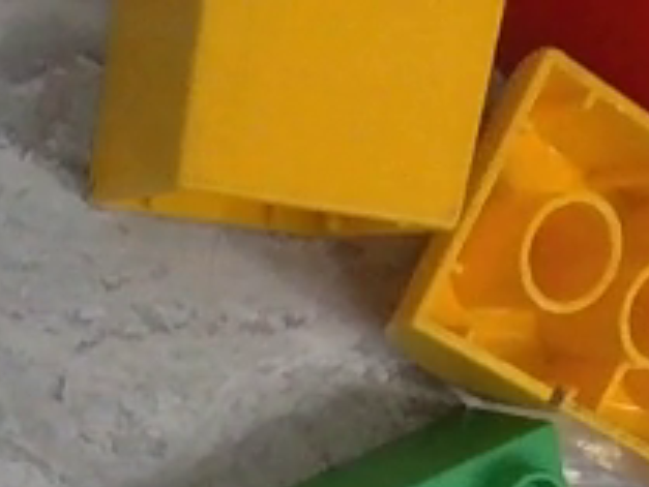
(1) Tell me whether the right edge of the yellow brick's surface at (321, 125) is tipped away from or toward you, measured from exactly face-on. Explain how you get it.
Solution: Normal (right, down, forward): (0.43, 0.01, -0.90)
Result: Away from me
